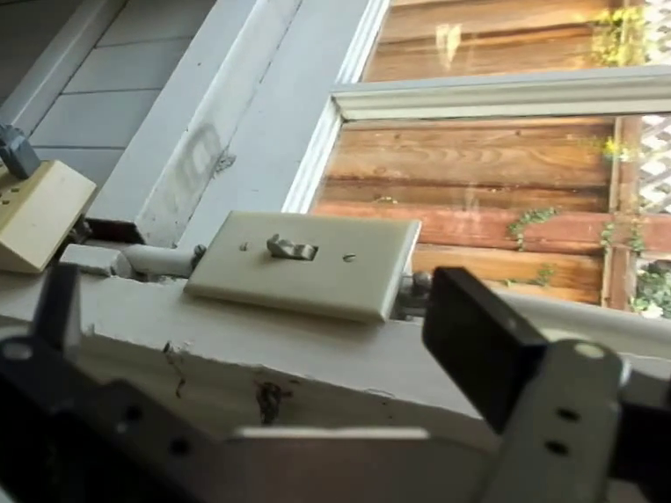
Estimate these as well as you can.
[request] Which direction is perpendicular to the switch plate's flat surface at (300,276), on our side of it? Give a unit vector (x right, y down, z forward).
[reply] x=-0.21, y=-0.66, z=-0.72
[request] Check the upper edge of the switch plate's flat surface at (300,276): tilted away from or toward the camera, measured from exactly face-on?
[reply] away from the camera
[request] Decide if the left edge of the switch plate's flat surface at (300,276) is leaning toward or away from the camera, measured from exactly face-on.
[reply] away from the camera
